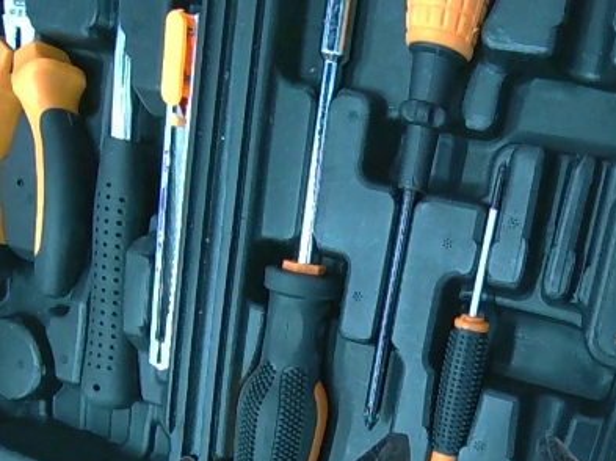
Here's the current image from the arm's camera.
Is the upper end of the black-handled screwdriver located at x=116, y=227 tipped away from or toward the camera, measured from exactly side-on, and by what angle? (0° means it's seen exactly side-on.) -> Toward by 5°
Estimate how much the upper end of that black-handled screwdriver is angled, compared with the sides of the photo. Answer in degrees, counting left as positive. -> -4
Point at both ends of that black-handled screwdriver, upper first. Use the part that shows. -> x=131, y=30 and x=103, y=408
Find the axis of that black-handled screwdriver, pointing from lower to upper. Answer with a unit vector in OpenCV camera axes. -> x=0.17, y=-0.99, z=-0.04
